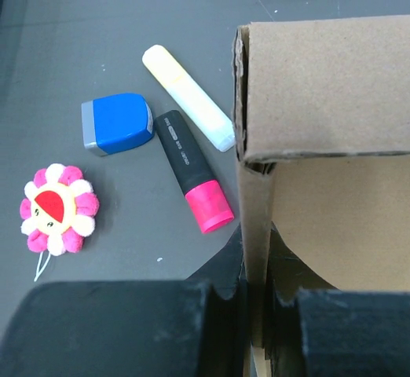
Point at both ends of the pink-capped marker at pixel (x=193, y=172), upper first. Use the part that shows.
(x=166, y=113) and (x=219, y=228)

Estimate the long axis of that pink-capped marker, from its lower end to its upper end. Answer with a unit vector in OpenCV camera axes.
x=-0.38, y=-0.84, z=0.38

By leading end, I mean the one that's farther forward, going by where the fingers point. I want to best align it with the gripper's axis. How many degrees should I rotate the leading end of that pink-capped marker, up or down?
Turn it 21 degrees down.

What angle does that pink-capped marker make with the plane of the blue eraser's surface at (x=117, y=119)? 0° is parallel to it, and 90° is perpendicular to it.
5 degrees.

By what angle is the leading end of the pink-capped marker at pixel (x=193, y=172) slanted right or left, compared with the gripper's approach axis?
28 degrees left.

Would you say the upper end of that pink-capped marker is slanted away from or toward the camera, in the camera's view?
Away.

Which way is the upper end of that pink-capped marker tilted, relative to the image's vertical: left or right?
Left.

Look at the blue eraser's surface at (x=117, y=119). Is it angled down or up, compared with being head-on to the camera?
Up.

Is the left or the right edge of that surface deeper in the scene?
Left.

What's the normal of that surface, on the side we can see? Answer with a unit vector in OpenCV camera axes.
x=-0.15, y=-0.26, z=-0.95

